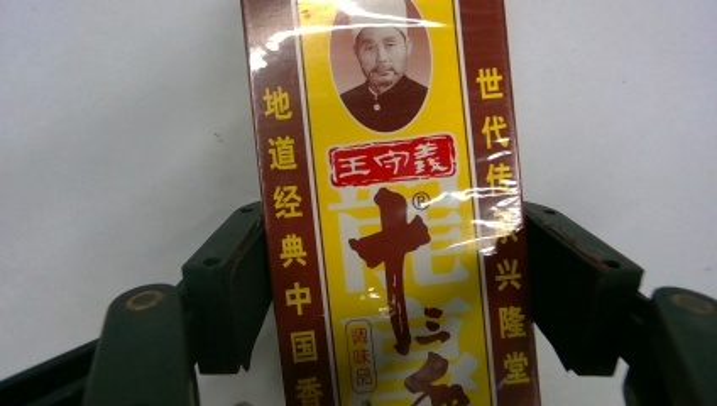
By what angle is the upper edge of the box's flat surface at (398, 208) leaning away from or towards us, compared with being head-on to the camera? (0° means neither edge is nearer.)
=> 3° towards
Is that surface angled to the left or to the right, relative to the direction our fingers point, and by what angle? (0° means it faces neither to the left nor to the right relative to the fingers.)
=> 1° right
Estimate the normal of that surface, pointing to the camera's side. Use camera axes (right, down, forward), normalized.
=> [0.02, 0.03, -1.00]
